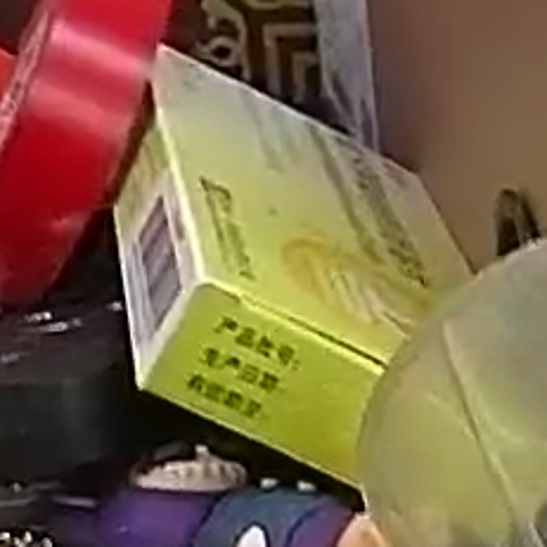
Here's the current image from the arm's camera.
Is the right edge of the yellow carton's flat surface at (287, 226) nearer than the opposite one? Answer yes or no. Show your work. Normal (right, down, forward): (0.48, -0.82, -0.30)
Result: no
